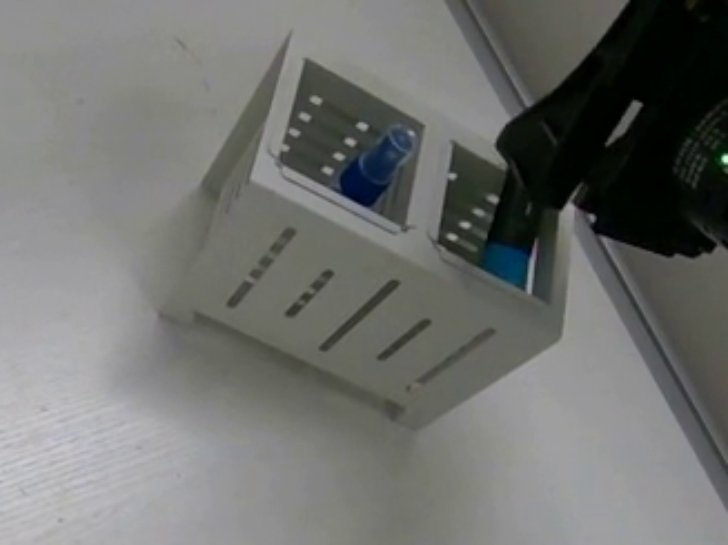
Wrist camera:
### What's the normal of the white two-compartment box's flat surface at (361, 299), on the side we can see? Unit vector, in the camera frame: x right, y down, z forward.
[-0.12, 0.76, -0.63]

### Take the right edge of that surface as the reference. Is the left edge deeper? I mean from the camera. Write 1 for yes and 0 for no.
1

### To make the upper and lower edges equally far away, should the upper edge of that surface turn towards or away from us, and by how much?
Turn it away from us by 52°.

